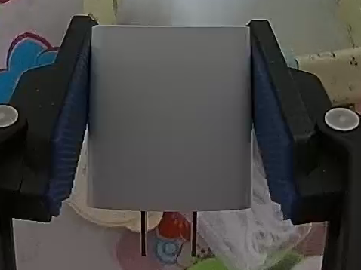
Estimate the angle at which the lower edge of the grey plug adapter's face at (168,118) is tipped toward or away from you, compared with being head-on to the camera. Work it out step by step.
Normal (right, down, forward): [-0.01, 0.13, -0.99]
Result: away from me by 6°
